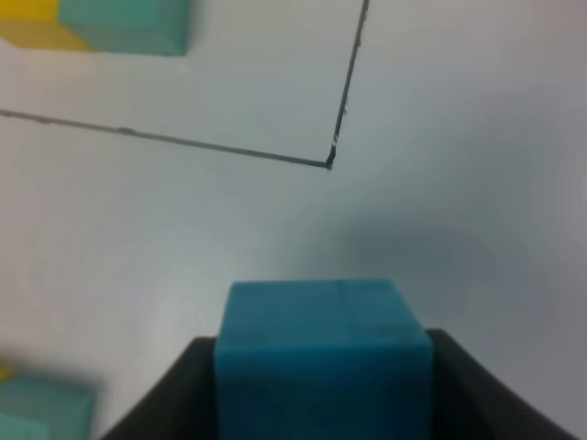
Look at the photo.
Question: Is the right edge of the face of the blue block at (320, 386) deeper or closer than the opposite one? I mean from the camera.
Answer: Deeper.

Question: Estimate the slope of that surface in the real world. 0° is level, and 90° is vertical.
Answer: 17 degrees.

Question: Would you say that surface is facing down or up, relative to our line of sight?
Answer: Down.

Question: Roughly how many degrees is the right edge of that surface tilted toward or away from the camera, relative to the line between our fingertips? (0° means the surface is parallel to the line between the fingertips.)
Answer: 3 degrees away from the camera.

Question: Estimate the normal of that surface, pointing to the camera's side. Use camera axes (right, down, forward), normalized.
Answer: x=0.08, y=0.17, z=-0.98

